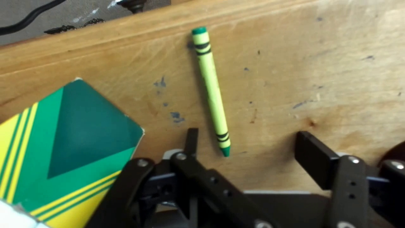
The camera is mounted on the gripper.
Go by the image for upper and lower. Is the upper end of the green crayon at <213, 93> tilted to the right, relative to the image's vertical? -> no
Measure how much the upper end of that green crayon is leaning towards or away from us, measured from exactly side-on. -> towards us by 23°
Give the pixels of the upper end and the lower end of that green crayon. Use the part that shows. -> <198, 27> and <227, 156>
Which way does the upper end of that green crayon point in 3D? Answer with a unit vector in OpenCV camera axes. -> [-0.23, -0.87, -0.43]
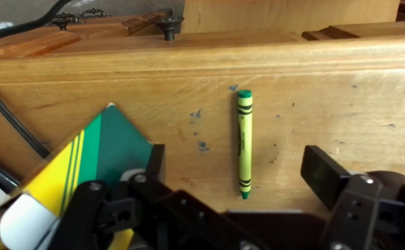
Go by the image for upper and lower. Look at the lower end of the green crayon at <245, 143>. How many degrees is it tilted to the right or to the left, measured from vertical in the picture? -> 0°
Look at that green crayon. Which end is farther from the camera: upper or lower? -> the lower end
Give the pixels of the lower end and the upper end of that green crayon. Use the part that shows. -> <244, 199> and <245, 89>
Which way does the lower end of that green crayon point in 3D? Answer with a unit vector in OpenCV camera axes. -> [0.07, 0.88, 0.47]
